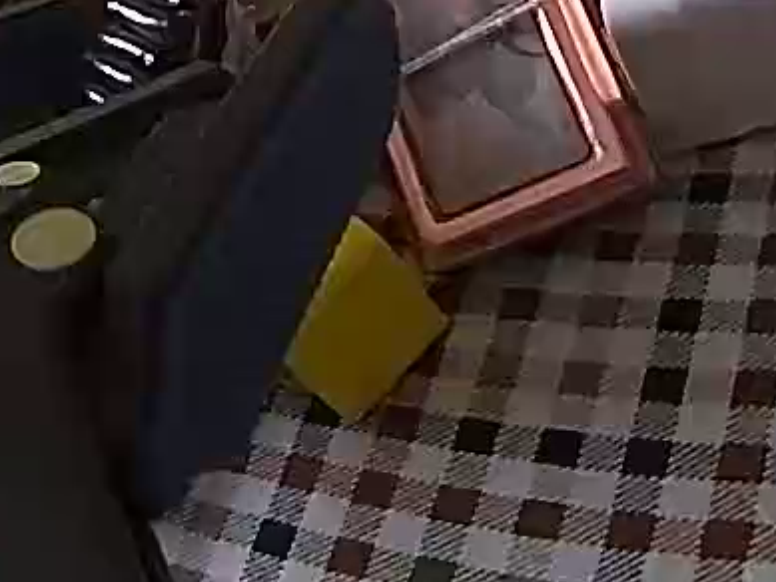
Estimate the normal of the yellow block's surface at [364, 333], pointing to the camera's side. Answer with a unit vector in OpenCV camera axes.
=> x=0.53, y=0.48, z=-0.70
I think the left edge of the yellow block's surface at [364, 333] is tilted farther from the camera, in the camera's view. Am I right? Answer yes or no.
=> No.
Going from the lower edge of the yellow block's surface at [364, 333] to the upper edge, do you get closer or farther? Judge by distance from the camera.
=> Closer.
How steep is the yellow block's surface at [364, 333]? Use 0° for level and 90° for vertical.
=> 86°.
